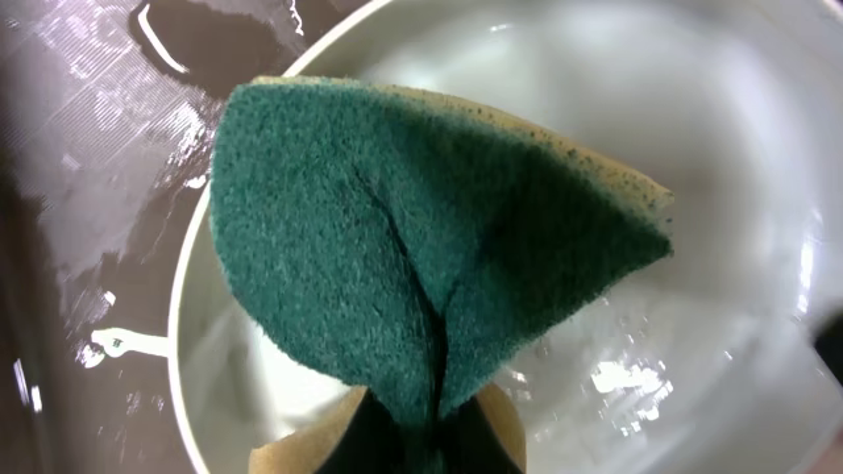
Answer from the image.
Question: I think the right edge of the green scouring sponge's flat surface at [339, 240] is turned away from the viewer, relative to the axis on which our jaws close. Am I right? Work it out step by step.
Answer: Normal (right, down, forward): x=-0.17, y=0.13, z=-0.98
Line between the fingertips: x=1.00, y=0.01, z=0.00
Result: No

